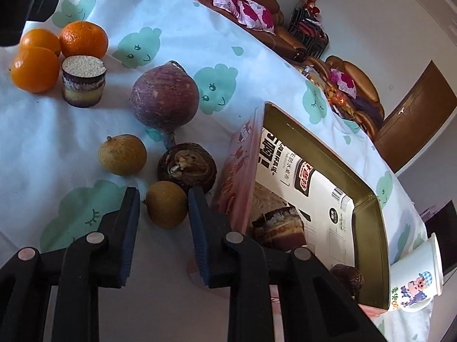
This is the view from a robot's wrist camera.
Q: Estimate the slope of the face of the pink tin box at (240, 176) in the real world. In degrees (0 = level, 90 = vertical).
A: 86 degrees
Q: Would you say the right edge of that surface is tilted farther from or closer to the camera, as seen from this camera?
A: closer
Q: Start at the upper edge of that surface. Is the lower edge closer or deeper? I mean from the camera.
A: closer
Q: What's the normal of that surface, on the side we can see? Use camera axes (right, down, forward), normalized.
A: [-0.78, -0.53, -0.33]
